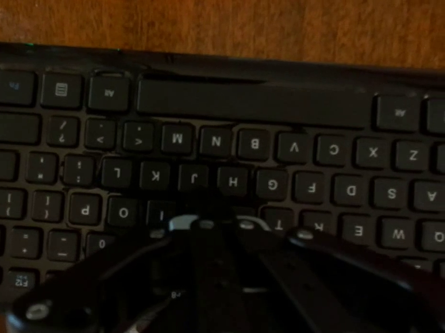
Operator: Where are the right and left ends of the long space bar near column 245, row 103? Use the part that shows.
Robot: column 372, row 110 and column 137, row 97
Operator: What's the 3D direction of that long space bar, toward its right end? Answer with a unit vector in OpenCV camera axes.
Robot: [0.98, 0.06, 0.21]
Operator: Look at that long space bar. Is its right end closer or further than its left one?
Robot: Further
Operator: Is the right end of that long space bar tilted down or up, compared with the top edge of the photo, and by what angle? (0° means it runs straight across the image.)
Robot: 3° down
